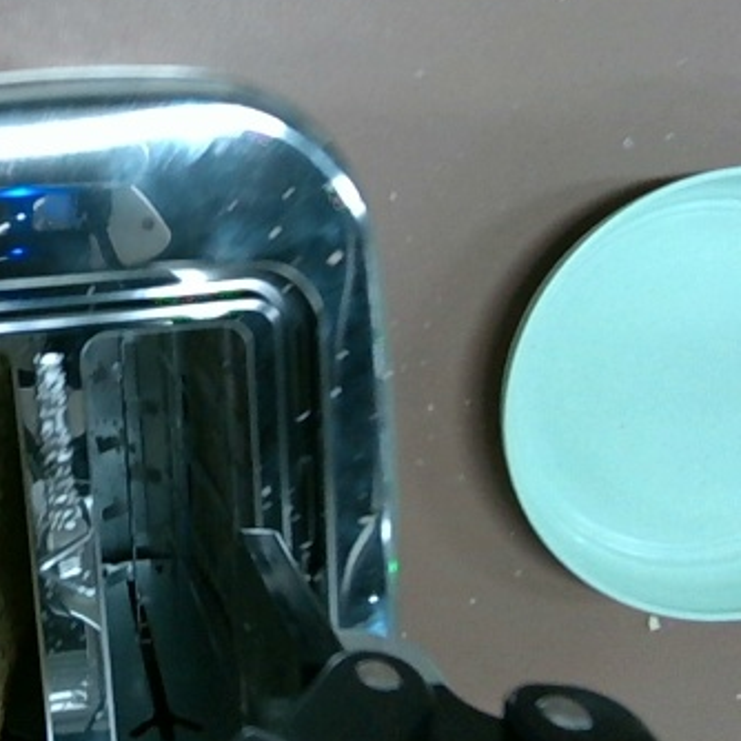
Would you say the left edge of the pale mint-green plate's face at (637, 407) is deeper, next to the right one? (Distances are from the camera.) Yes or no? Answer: no
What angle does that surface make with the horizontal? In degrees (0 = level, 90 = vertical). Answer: 1°
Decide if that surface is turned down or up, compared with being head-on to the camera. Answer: down
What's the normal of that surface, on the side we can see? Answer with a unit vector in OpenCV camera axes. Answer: [0.39, 0.28, -0.88]
